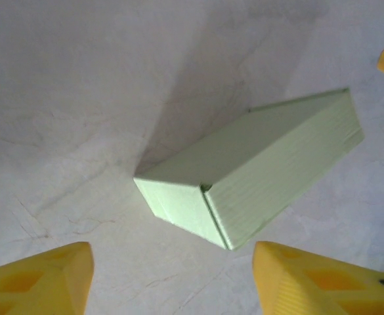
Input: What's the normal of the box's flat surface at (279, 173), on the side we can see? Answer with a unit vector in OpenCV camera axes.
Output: (0.50, -0.04, -0.87)
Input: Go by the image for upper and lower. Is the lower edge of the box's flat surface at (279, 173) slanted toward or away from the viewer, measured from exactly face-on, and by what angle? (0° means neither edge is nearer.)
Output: 0 deg
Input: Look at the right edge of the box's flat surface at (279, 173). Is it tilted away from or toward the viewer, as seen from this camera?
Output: Away from the viewer
